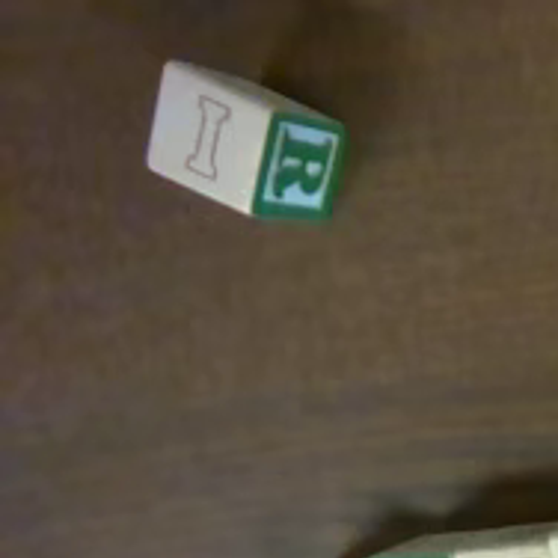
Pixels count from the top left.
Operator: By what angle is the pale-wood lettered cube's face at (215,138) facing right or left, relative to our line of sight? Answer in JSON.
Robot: {"direction": "left", "degrees": 41}
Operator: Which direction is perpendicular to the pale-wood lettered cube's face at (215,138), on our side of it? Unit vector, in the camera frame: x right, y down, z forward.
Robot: (-0.64, 0.04, -0.77)
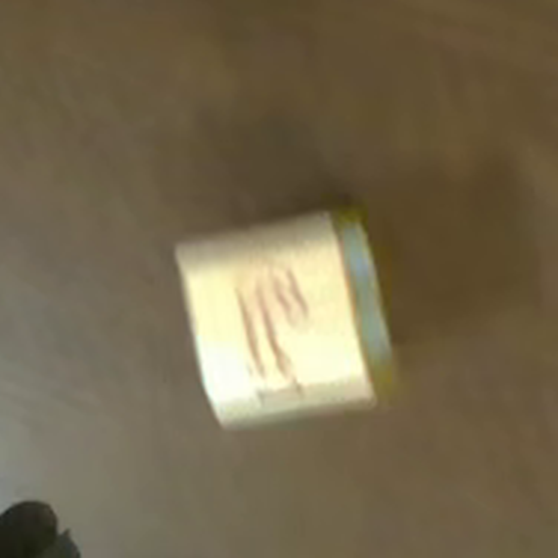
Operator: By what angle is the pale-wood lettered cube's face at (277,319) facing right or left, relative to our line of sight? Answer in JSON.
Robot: {"direction": "left", "degrees": 15}
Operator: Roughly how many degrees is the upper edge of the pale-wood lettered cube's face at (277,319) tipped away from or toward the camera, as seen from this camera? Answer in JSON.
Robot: {"direction": "toward", "degrees": 8}
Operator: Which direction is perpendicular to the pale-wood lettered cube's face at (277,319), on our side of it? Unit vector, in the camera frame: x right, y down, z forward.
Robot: (-0.26, 0.09, -0.96)
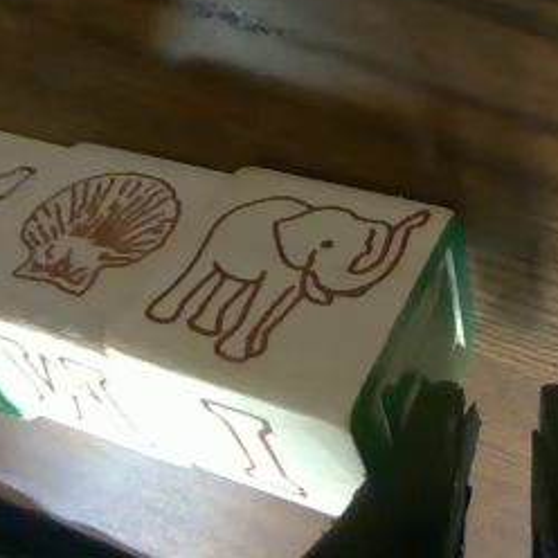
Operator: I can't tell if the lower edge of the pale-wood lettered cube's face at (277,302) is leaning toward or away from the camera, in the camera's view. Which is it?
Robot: toward
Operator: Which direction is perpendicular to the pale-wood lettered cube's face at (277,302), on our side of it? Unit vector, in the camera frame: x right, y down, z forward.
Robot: (-0.33, -0.53, -0.78)
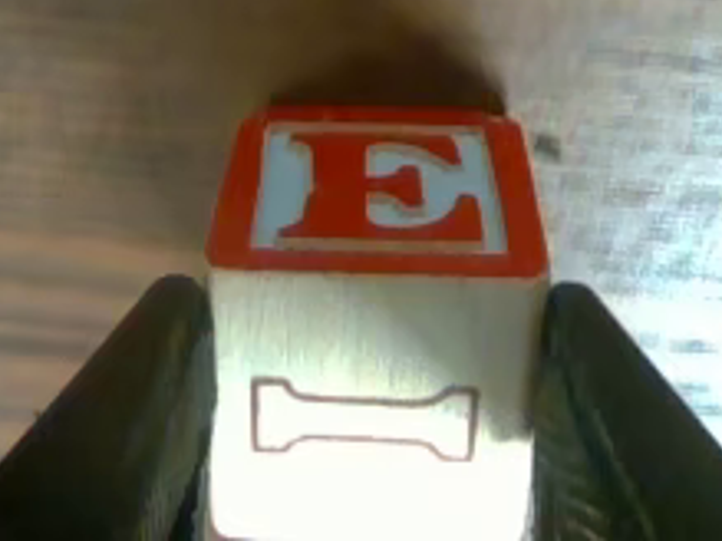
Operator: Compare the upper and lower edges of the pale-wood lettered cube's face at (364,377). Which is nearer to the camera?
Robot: the upper edge
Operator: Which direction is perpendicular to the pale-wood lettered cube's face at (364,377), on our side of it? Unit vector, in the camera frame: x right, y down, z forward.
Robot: (0.00, 0.49, -0.87)
